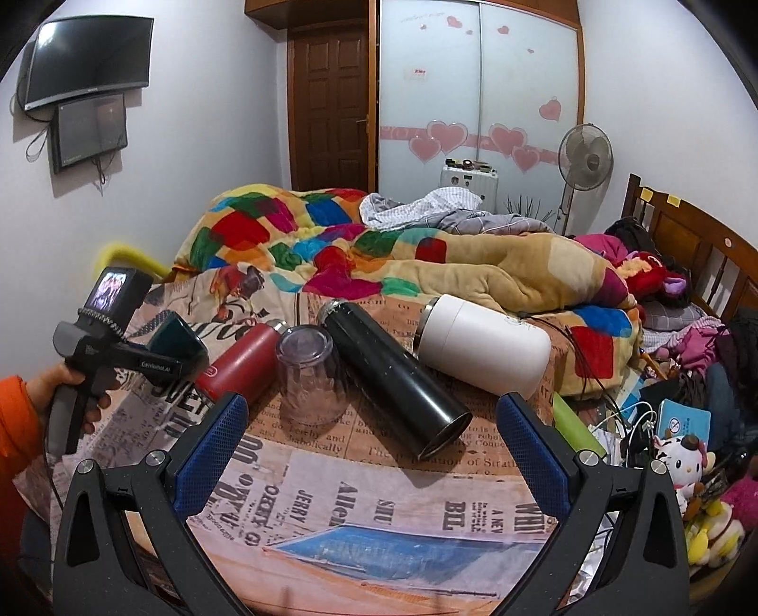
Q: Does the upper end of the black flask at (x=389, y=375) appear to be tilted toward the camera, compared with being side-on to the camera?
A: no
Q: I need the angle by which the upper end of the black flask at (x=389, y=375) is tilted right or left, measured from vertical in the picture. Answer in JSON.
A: {"direction": "left", "degrees": 39}
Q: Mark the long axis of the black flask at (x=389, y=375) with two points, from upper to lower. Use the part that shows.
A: (x=331, y=302) and (x=449, y=446)
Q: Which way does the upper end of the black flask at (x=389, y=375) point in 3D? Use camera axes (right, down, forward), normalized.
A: x=-0.53, y=-0.54, z=0.65
